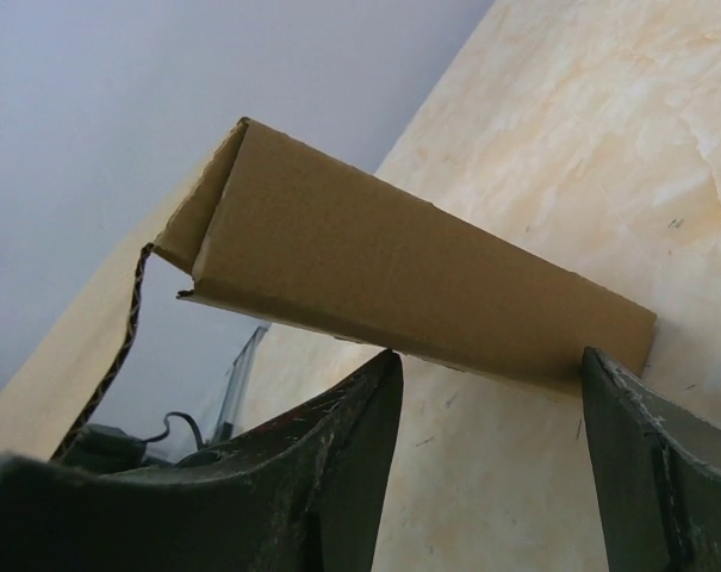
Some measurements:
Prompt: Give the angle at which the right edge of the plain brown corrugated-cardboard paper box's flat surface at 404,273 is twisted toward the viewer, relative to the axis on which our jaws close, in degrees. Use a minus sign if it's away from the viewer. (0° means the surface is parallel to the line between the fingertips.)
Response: -36

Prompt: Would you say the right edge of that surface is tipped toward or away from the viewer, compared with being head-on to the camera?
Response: away from the viewer

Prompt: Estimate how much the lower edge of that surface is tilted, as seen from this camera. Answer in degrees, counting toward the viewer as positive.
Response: 2

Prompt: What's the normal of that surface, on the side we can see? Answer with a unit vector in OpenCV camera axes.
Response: (0.36, -0.01, -0.93)

